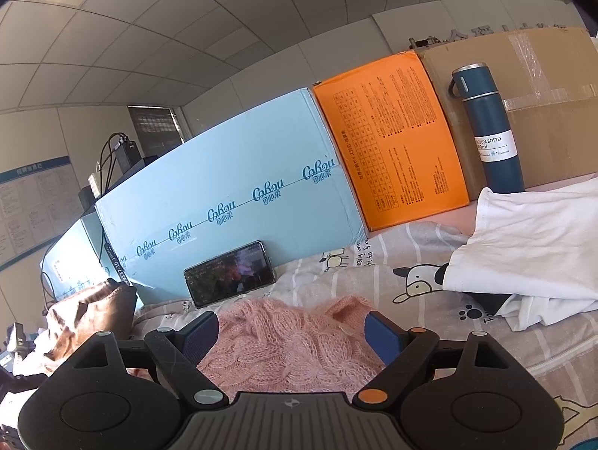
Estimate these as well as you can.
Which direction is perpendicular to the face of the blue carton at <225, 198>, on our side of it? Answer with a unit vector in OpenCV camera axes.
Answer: (-0.04, 0.21, -0.98)
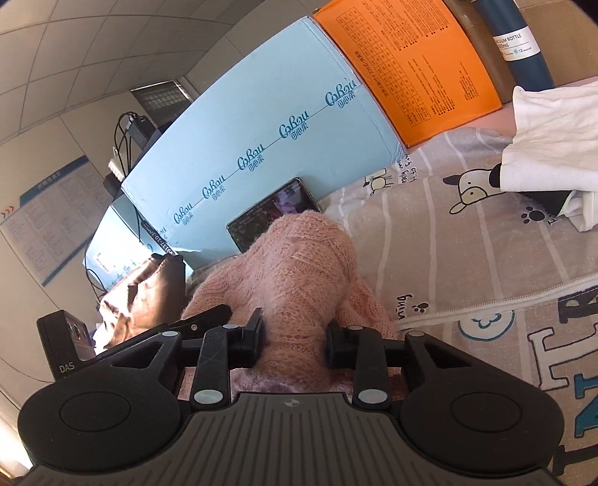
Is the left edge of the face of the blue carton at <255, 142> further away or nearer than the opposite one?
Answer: Further away.
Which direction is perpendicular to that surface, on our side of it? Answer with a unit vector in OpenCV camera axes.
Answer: (-0.10, 0.48, -0.87)
